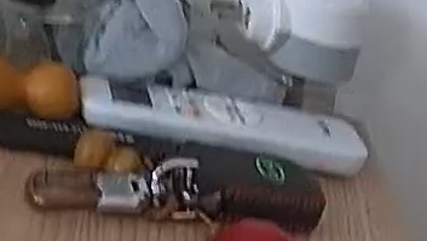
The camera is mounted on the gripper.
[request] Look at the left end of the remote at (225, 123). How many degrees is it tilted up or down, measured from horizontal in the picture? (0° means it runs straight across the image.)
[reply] 10° up.
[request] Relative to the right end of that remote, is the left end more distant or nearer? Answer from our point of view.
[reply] Nearer.
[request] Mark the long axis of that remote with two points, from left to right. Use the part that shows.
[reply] (79, 100) and (369, 152)
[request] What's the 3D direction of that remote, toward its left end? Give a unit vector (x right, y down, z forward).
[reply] (-0.94, -0.14, -0.30)
